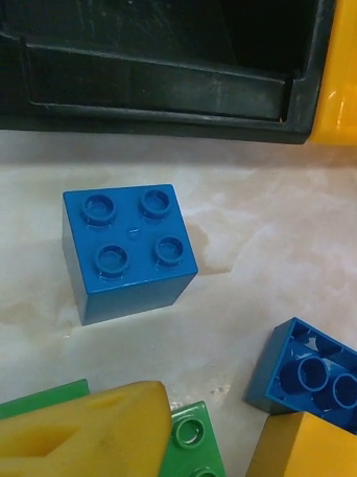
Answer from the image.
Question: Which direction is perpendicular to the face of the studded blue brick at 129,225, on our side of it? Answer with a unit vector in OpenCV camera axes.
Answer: [0.21, -0.37, -0.90]

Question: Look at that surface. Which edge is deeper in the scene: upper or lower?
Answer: upper

